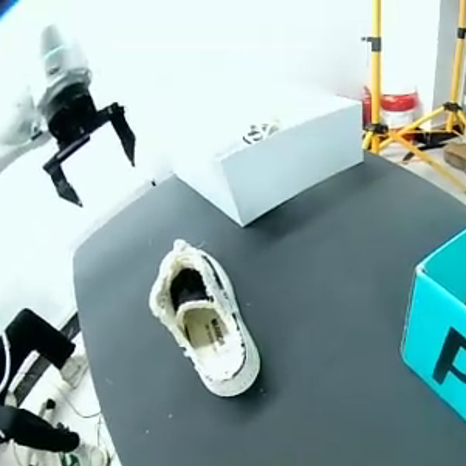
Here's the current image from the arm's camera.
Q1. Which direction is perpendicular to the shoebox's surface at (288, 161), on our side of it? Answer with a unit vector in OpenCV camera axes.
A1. [0.47, 0.42, -0.78]

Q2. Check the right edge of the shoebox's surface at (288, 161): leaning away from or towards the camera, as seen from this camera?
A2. away

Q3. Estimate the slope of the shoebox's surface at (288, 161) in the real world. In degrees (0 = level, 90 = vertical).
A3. 89 degrees

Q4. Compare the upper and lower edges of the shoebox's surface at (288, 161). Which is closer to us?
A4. upper

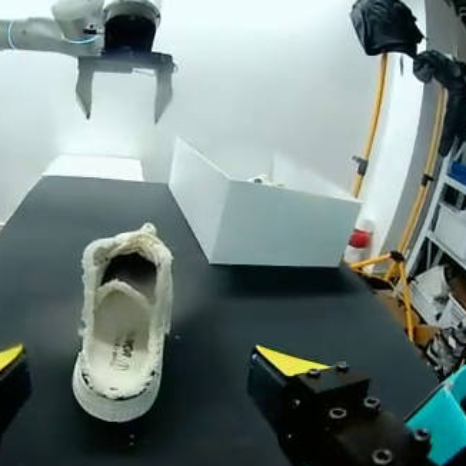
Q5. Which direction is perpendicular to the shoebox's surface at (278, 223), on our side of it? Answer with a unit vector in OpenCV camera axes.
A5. [0.34, 0.47, -0.81]

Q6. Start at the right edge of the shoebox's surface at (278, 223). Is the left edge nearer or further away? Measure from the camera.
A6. nearer

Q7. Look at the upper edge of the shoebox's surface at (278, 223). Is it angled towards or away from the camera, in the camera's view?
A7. towards

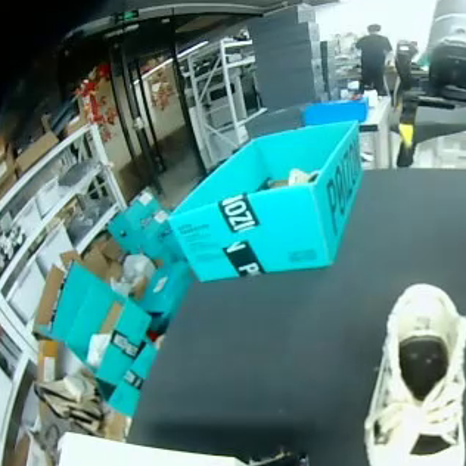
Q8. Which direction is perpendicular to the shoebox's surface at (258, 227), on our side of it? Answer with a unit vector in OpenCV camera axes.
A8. [-0.35, 0.56, -0.75]

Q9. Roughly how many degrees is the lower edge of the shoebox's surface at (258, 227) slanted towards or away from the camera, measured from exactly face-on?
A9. 35 degrees away

